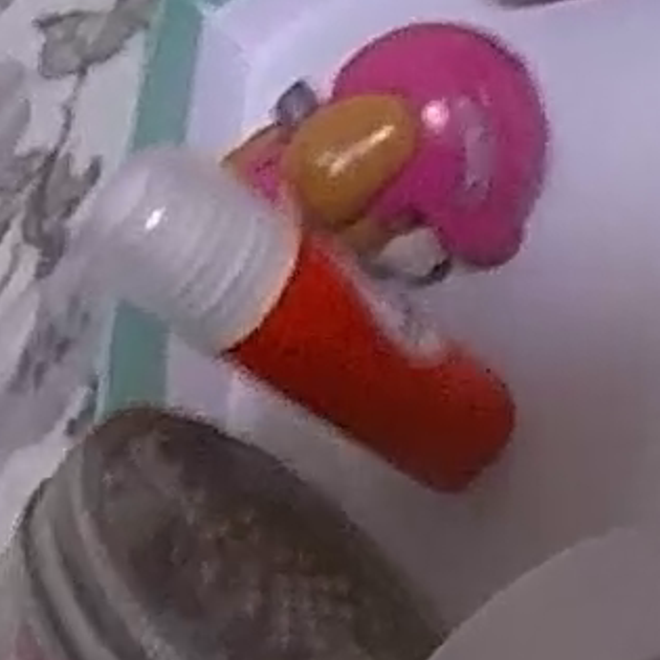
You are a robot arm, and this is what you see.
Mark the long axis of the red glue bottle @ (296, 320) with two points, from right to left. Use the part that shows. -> (491, 465) and (105, 175)
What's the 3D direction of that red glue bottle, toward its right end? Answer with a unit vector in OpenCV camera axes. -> [0.67, 0.50, 0.55]
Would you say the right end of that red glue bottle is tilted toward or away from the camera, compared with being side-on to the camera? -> away
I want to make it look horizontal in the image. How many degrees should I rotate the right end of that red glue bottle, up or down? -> turn it 37 degrees up
